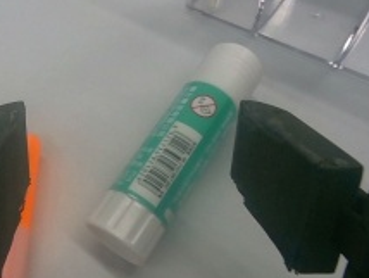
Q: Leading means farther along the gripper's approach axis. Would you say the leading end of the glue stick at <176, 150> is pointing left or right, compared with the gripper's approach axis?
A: Right.
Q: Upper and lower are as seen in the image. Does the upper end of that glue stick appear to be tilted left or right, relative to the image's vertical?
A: Right.
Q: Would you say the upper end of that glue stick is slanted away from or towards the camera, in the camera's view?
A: Away from the camera.
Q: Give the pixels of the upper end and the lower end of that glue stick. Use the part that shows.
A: <243, 46> and <111, 249>
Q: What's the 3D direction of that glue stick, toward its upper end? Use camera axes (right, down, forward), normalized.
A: (0.47, -0.74, 0.48)
